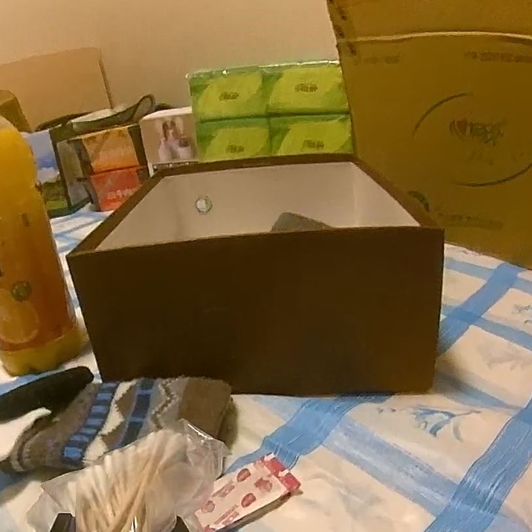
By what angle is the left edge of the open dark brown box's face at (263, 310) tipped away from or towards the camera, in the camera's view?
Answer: 1 degree away.
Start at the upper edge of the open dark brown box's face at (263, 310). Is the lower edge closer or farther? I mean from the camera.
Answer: Farther.
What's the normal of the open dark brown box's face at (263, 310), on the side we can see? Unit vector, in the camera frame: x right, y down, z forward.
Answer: [0.00, 0.35, -0.94]
